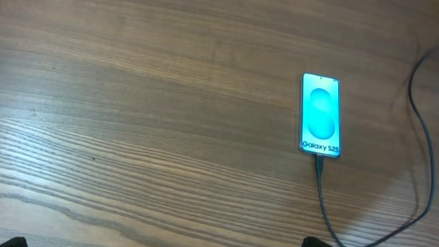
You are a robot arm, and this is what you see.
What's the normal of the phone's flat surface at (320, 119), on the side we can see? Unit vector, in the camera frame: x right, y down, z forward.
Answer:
x=0.27, y=-0.35, z=-0.90
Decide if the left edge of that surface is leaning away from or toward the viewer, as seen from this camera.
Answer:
Toward.
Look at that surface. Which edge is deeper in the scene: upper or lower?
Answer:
Upper.
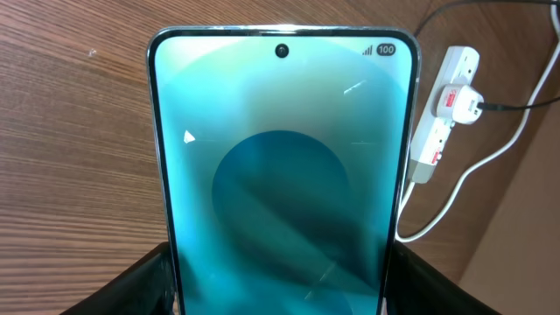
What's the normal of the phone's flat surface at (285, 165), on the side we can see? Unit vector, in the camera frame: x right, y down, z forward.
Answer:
x=-0.05, y=0.31, z=-0.95
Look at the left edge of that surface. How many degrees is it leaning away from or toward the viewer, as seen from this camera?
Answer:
Away by 2 degrees.
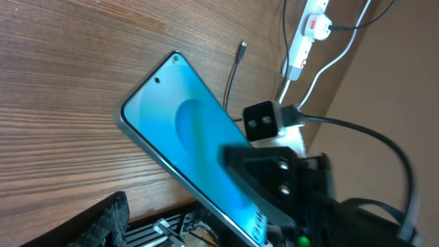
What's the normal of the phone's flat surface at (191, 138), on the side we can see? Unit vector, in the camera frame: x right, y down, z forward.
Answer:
x=0.75, y=-0.17, z=-0.64
